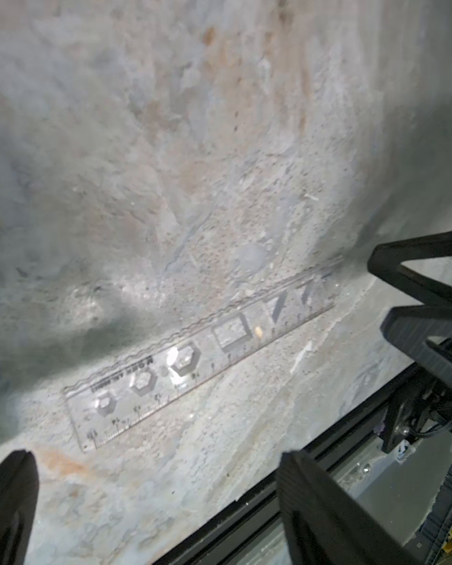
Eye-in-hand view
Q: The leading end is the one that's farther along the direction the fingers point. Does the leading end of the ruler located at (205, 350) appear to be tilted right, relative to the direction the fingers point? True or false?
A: true
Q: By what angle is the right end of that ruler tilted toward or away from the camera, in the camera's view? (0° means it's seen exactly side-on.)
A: 34 deg away from the camera
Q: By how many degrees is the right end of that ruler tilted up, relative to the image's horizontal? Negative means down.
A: 28
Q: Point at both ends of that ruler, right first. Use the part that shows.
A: (346, 275) and (71, 422)
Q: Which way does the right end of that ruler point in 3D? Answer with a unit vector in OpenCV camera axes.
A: x=0.75, y=-0.32, z=0.58
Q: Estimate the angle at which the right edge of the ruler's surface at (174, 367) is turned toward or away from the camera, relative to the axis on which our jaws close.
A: 30 deg away from the camera
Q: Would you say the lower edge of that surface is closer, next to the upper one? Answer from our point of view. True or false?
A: false
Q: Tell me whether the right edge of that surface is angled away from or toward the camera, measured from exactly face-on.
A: away from the camera
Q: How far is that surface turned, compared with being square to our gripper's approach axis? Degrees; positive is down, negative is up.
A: -4
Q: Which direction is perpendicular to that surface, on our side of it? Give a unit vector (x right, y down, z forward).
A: x=0.66, y=0.33, z=-0.67
